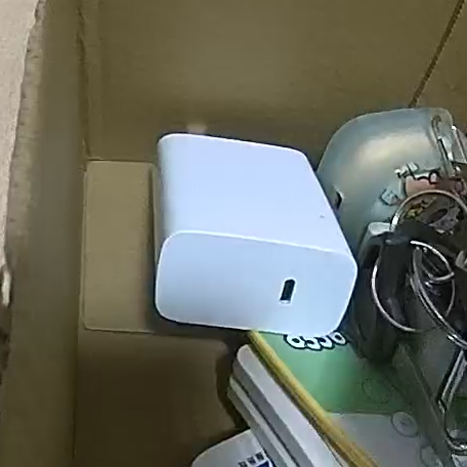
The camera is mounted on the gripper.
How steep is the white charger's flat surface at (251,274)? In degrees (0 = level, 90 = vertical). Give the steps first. Normal (right, down, forward): x=0.08, y=0.51, z=-0.86
Up: x=0.09, y=-0.56, z=-0.82
Result: 65 degrees
